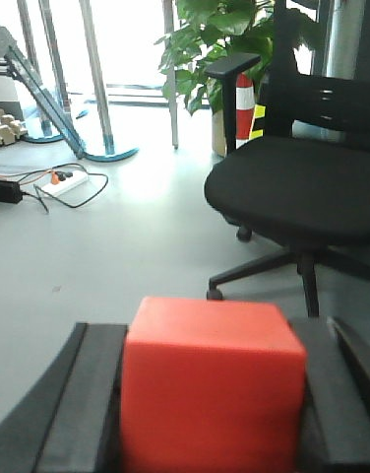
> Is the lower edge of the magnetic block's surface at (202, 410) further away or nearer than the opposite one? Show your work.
Normal (right, down, forward): (-0.04, 0.26, -0.96)
Result: further away
